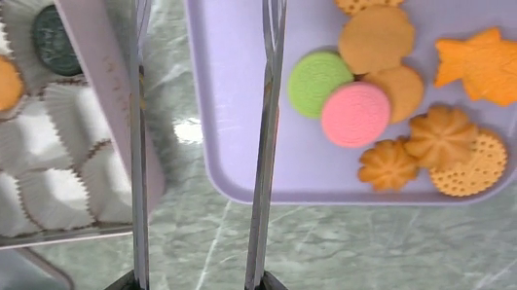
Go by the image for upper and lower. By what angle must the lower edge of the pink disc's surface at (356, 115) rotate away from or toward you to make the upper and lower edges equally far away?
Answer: turn it 18° toward me
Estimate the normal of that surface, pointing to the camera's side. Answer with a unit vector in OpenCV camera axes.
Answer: x=-0.12, y=0.38, z=-0.92
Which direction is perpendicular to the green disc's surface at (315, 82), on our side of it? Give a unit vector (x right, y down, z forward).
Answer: x=-0.17, y=0.33, z=-0.93
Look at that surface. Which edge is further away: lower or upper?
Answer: lower
